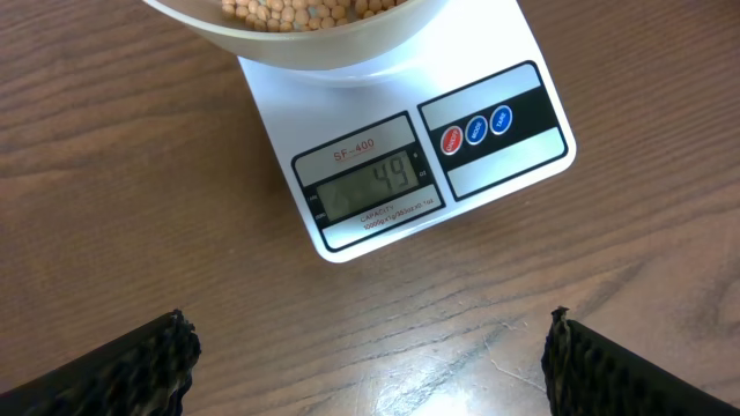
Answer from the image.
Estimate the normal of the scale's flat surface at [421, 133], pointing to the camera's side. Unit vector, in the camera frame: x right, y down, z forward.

[0.00, 0.01, -1.00]

